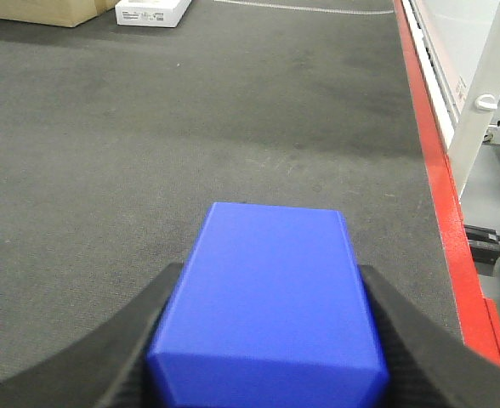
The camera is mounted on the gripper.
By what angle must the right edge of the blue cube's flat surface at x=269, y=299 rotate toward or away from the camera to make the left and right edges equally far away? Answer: Turn it toward the camera by 5 deg.
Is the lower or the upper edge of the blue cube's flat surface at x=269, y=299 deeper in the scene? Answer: Upper.
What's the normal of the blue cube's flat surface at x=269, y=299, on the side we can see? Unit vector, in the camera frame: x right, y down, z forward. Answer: x=0.03, y=-0.86, z=-0.51
